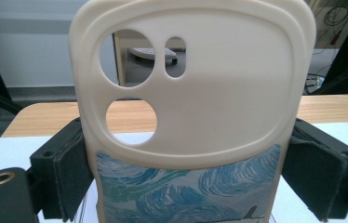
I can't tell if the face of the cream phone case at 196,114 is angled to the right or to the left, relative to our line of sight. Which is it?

Right.

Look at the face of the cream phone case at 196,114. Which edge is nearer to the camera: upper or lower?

Upper.

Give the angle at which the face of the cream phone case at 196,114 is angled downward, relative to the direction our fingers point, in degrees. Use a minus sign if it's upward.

0

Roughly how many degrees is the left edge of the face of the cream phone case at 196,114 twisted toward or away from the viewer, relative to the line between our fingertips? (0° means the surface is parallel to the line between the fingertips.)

Toward by 2°.

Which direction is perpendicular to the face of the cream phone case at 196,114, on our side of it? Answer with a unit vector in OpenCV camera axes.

(0.08, 0.32, -0.94)

